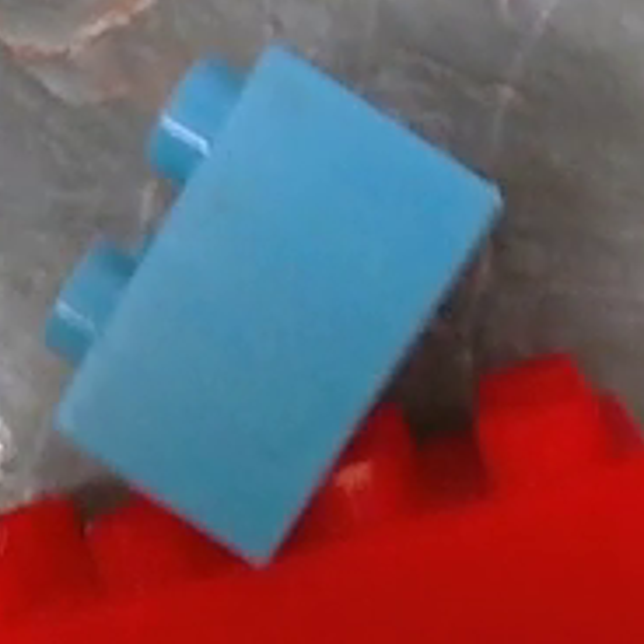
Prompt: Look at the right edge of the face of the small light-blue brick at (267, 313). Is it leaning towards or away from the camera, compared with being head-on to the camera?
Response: towards

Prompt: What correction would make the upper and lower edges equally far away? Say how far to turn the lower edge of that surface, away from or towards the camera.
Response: turn it towards the camera by 5°

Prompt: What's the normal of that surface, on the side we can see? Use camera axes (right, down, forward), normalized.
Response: (-0.11, 0.09, -0.99)

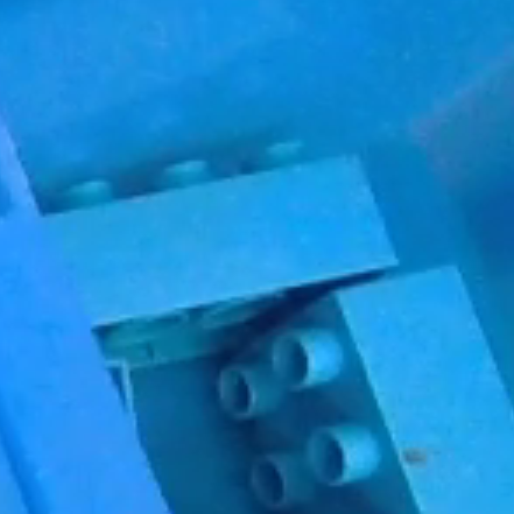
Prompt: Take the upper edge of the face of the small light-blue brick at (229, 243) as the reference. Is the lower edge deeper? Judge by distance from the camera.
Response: no

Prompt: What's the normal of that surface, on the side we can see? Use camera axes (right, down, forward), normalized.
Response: (0.47, -0.37, -0.81)

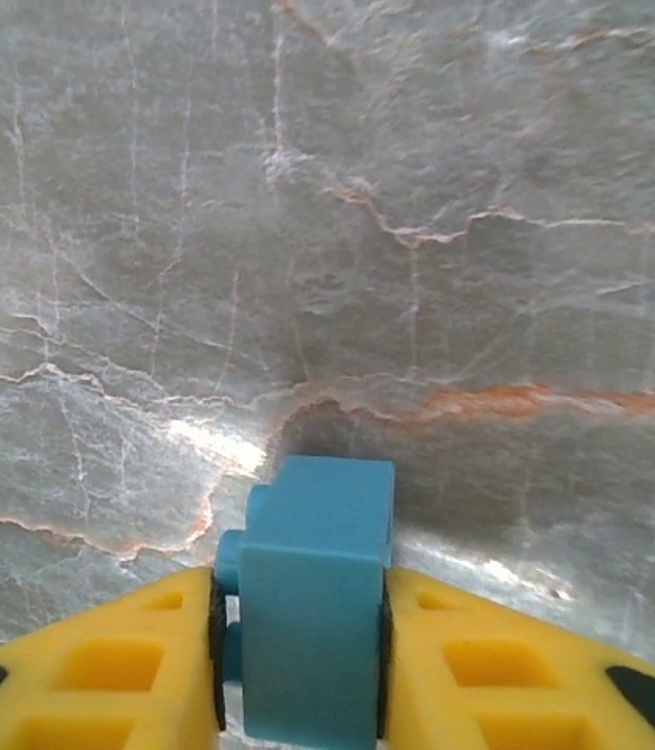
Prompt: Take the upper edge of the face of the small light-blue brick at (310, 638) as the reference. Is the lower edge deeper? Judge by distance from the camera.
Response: yes

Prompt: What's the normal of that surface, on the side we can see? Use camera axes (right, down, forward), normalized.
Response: (-0.15, 0.19, -0.97)

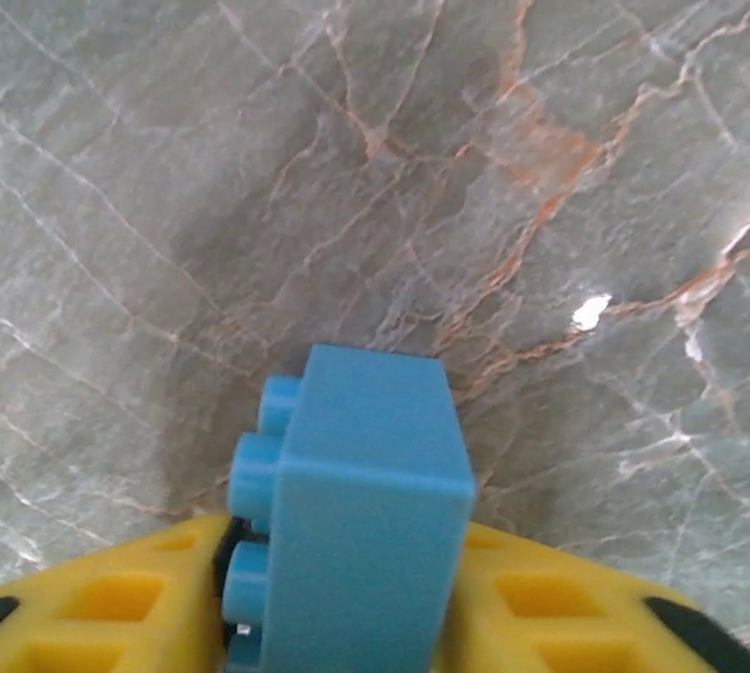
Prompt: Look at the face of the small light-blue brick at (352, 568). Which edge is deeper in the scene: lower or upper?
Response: lower

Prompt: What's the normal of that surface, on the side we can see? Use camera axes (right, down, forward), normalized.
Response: (0.01, 0.39, -0.92)

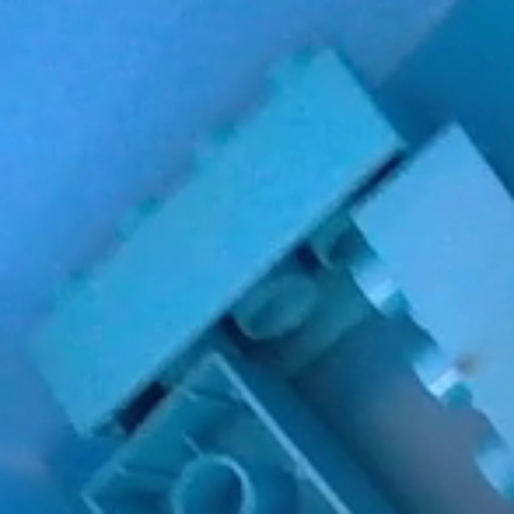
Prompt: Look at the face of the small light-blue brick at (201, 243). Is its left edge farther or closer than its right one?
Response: farther

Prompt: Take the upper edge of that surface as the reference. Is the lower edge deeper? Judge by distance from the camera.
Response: no

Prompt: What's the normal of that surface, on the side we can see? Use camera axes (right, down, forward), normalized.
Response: (-0.49, -0.23, -0.84)

